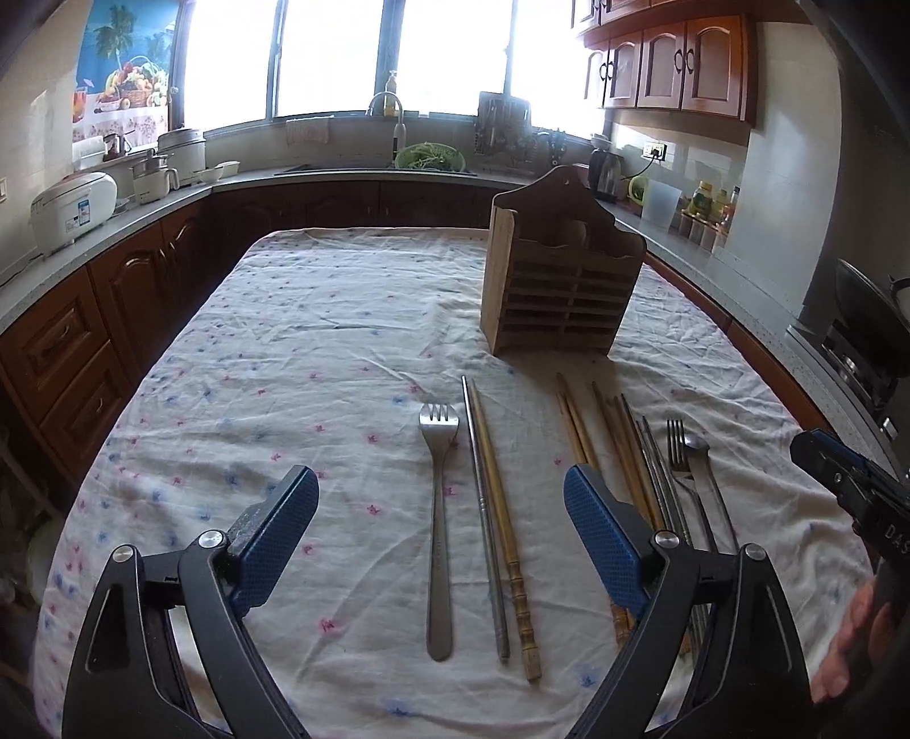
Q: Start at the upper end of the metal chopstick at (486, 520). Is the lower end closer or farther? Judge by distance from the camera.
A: closer
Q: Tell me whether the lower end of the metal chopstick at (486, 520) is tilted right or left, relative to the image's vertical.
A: right
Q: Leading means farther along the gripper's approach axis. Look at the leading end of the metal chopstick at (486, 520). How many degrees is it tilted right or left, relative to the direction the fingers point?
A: left by 2 degrees
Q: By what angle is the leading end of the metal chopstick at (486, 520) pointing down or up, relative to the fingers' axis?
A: up by 23 degrees
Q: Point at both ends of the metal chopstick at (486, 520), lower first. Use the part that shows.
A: (504, 661) and (463, 375)
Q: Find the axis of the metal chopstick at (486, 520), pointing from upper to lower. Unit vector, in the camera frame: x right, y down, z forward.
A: x=0.08, y=0.62, z=-0.78
